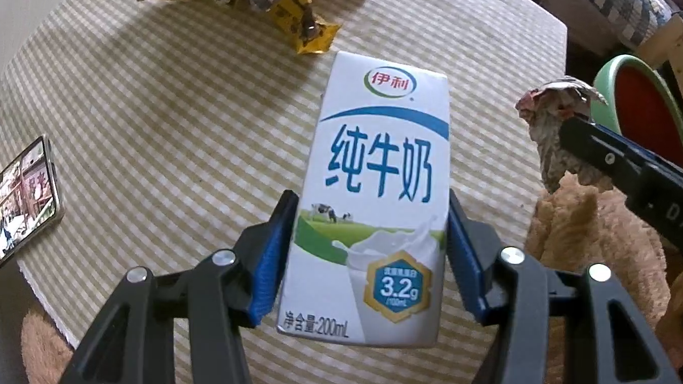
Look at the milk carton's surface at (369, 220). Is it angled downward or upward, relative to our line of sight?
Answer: upward
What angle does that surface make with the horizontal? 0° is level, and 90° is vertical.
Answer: 4 degrees
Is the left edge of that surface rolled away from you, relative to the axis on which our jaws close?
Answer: no
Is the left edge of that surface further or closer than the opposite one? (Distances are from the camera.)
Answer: closer
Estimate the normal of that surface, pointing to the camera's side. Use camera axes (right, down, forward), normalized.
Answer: x=0.08, y=-0.28, z=-0.96
